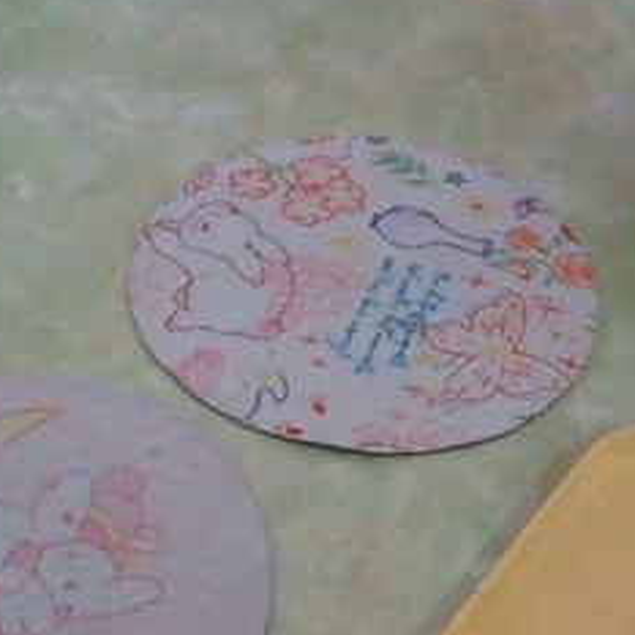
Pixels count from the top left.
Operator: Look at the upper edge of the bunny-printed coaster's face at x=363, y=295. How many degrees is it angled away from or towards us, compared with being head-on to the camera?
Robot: away from us by 45 degrees
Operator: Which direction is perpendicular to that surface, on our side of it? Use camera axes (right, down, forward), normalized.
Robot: x=-0.01, y=-0.70, z=-0.72
